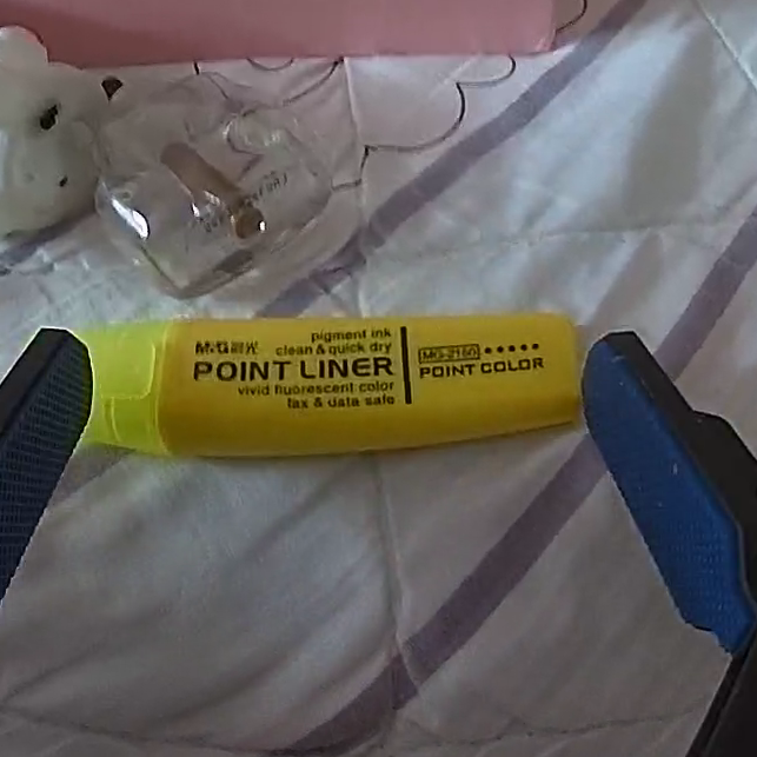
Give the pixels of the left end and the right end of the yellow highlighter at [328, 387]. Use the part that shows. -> [76, 390] and [580, 365]
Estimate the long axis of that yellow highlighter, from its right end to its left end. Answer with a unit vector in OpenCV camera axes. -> [-1.00, 0.06, 0.04]
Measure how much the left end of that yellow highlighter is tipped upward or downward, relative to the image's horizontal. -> down by 3 degrees
